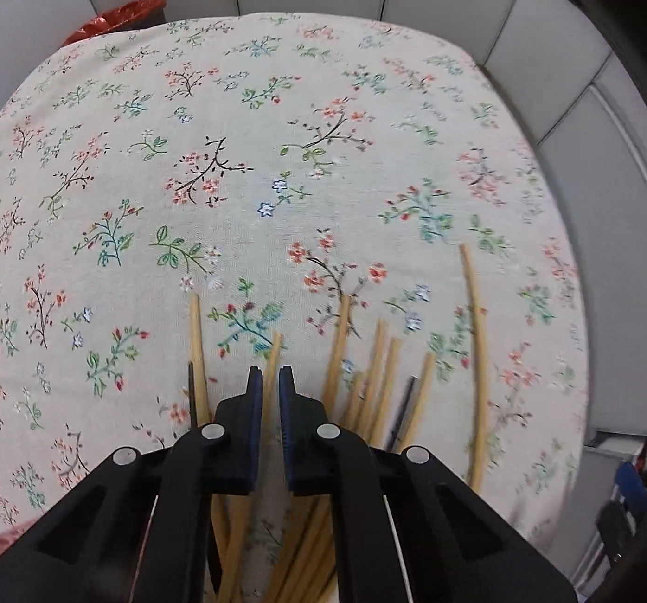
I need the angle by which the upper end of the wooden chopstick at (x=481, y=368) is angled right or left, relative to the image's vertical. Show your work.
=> Ends: upper (x=463, y=243); lower (x=473, y=493)
Result: left by 2 degrees
